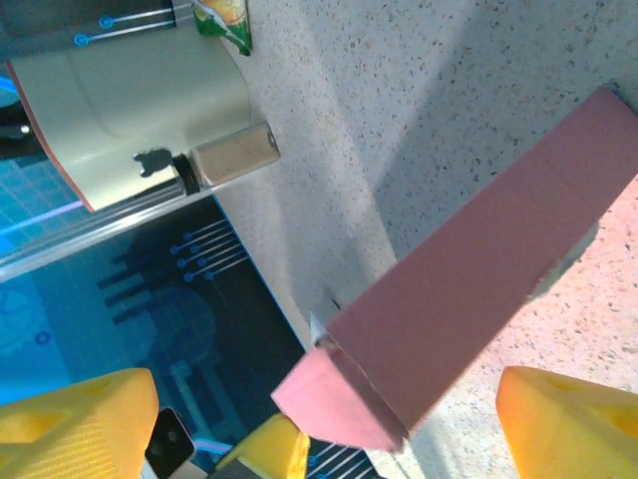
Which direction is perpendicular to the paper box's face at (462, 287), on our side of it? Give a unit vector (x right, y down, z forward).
[0.20, -0.39, -0.90]
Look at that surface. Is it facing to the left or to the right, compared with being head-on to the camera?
To the right.
